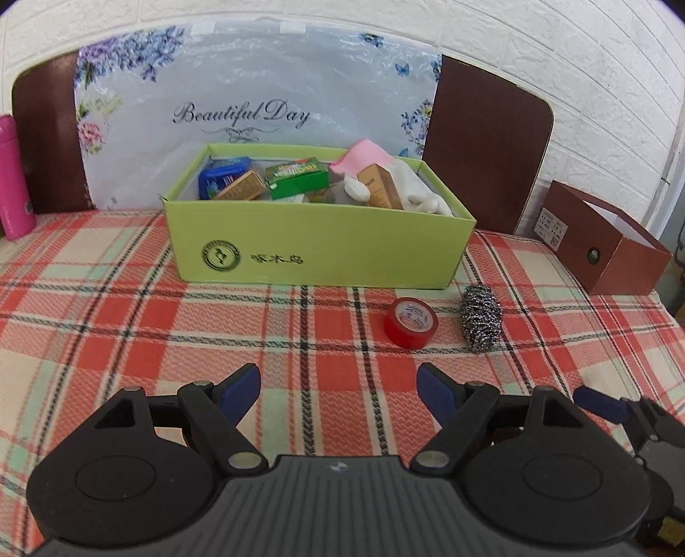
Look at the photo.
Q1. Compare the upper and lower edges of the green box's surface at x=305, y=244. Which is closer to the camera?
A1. upper

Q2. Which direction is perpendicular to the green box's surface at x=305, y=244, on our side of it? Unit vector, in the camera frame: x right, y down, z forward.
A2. (0.11, 0.67, -0.74)

